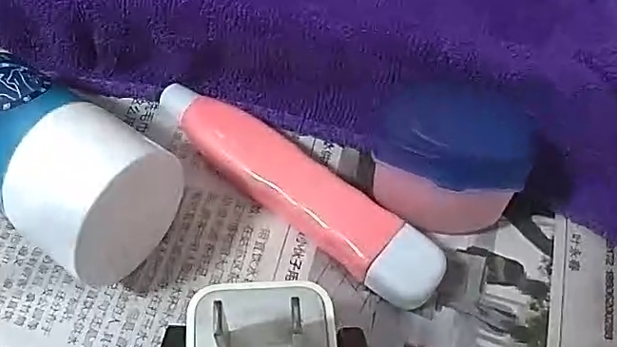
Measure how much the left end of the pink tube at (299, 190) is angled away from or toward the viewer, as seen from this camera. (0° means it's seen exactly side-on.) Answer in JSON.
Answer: {"direction": "away", "degrees": 22}
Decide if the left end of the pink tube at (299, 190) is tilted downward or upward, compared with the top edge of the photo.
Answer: Up
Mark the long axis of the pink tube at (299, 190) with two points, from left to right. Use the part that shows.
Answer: (164, 90) and (434, 291)
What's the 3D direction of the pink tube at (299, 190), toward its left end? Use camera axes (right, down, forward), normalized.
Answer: [-0.76, -0.55, 0.36]
